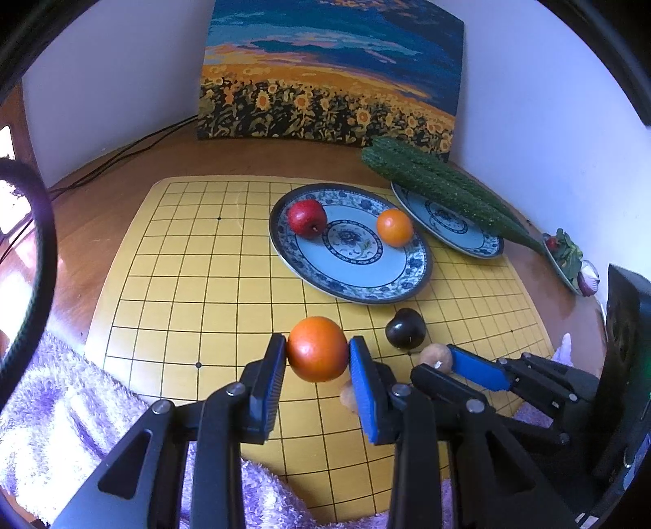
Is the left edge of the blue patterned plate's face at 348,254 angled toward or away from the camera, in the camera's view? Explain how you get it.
Normal (right, down, forward): (0.22, -0.65, -0.73)
Result: toward the camera
